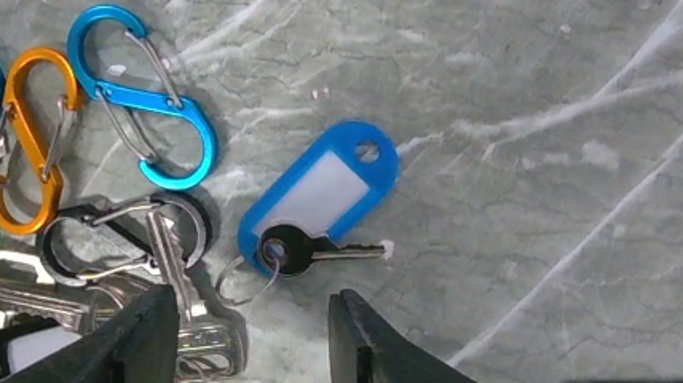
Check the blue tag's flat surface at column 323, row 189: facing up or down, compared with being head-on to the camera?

Down.

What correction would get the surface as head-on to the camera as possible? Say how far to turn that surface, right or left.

Turn it right by 6°.

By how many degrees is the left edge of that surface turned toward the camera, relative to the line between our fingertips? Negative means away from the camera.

-10

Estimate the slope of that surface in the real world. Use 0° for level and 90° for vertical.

3°.

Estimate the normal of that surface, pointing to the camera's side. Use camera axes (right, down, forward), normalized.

[-0.08, 0.23, -0.97]

